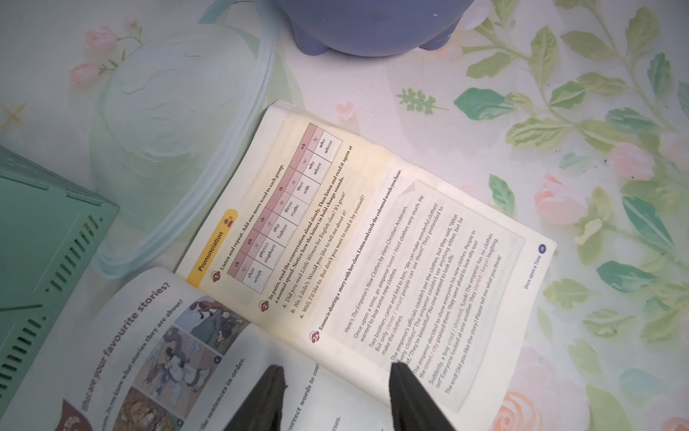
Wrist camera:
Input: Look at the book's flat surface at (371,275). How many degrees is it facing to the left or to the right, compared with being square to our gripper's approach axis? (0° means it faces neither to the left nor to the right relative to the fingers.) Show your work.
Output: Normal (right, down, forward): [0.02, -0.18, -0.98]
Fingers: [-0.02, -0.42, 0.91]
Result: 0 degrees
